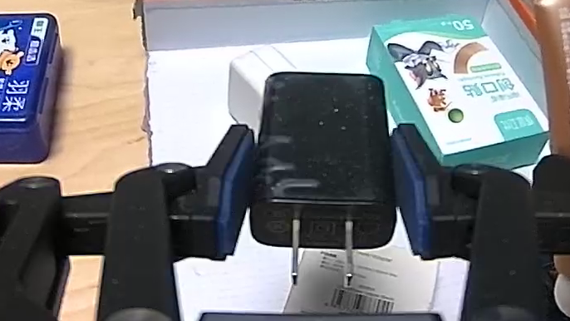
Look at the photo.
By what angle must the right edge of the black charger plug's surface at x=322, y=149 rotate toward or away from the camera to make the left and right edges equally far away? 0 degrees
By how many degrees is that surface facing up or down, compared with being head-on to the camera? 43 degrees up
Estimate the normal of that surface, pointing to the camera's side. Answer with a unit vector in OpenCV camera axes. x=-0.04, y=-0.66, z=-0.75
